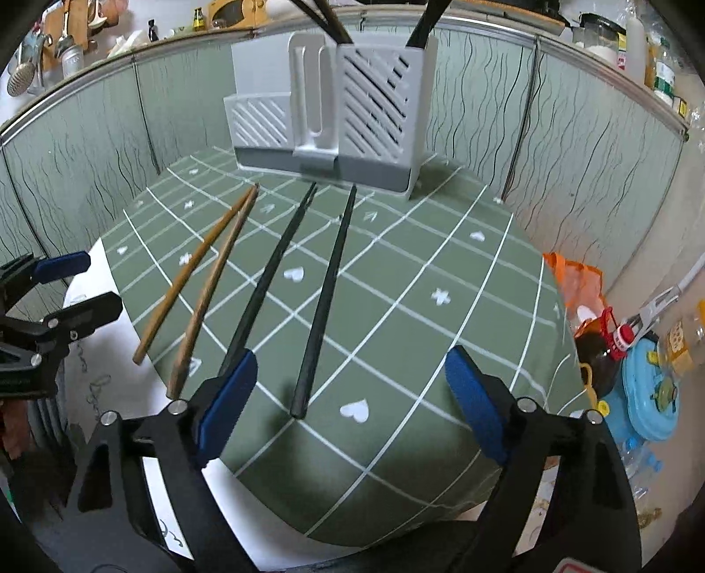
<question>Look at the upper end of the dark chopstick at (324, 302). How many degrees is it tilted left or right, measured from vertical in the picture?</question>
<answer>right by 14 degrees</answer>
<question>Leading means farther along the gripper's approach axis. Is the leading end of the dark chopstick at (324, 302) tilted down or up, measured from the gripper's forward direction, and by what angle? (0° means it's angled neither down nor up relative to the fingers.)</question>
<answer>up by 33 degrees</answer>
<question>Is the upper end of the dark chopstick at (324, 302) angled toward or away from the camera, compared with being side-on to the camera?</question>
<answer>away from the camera</answer>
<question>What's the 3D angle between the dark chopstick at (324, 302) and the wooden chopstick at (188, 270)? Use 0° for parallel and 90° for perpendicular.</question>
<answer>2 degrees</answer>
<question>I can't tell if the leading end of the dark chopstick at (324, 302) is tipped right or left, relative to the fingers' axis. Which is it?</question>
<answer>right</answer>
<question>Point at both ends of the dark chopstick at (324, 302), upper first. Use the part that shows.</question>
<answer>(355, 185) and (296, 418)</answer>
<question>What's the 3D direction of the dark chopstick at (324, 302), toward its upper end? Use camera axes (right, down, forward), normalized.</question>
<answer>[0.13, -0.75, 0.65]</answer>
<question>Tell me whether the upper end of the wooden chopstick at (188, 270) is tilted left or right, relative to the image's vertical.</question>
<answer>right</answer>
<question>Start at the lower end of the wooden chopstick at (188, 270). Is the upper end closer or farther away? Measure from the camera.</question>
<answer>farther away</answer>
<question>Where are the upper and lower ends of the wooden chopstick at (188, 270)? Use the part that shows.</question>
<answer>(255, 185) and (134, 362)</answer>
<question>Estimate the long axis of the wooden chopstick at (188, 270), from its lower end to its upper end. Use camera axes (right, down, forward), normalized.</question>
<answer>[0.17, -0.74, 0.65]</answer>
